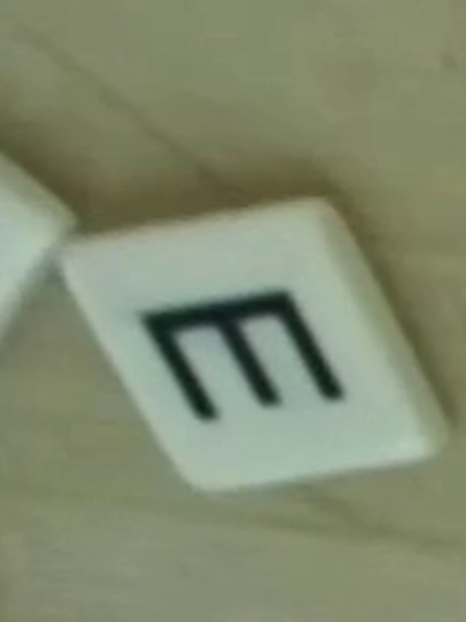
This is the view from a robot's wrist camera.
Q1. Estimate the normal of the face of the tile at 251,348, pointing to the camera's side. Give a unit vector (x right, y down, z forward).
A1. (-0.51, 0.30, -0.81)

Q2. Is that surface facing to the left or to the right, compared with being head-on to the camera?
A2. left

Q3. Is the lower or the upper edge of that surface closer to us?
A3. upper

